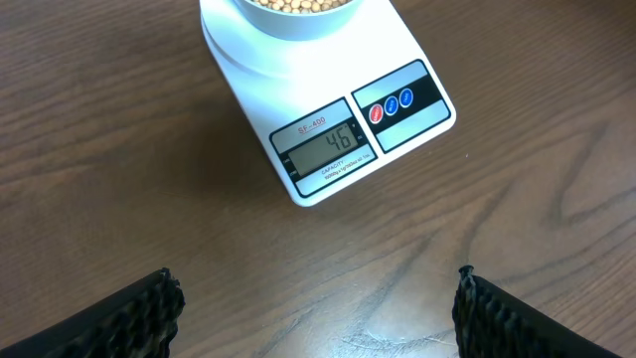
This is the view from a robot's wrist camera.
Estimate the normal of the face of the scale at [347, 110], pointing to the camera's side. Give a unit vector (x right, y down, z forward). [0.12, -0.09, -0.99]
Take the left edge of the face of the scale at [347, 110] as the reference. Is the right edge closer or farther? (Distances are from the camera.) Farther
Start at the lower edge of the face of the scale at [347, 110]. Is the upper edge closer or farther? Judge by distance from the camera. Farther
